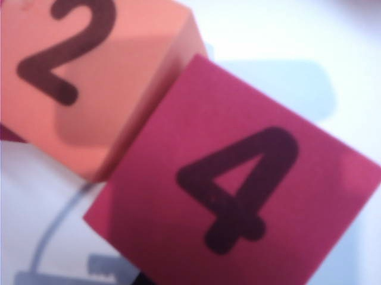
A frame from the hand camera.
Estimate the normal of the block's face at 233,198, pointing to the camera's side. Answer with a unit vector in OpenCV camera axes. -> [-0.19, -0.08, -0.98]
